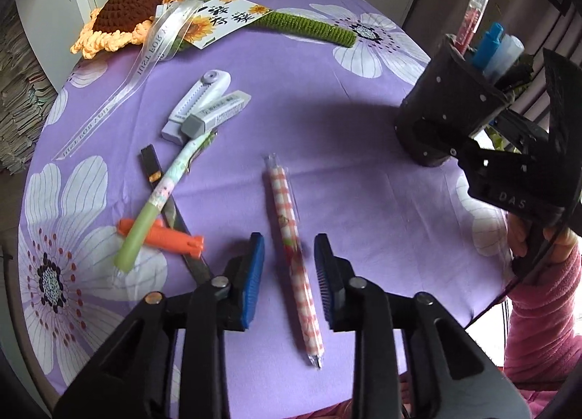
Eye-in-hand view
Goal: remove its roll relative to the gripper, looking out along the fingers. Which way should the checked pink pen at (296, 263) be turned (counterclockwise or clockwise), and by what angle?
Turn it 15 degrees clockwise.

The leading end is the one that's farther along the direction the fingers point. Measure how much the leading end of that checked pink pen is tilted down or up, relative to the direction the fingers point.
51 degrees up.

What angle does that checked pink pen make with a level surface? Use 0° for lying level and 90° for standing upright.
0 degrees.

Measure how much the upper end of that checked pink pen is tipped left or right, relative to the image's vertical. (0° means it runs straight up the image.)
12 degrees left.

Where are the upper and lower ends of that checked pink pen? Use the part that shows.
(274, 154) and (319, 368)

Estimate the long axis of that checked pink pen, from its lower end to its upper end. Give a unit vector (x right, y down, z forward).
(-0.20, -0.94, 0.29)

